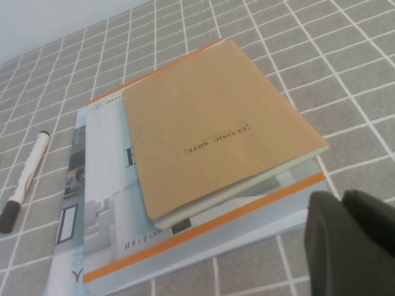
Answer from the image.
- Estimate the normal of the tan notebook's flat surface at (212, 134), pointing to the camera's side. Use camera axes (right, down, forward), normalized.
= x=-0.37, y=-0.70, z=-0.61
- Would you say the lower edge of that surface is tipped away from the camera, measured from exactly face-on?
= nope
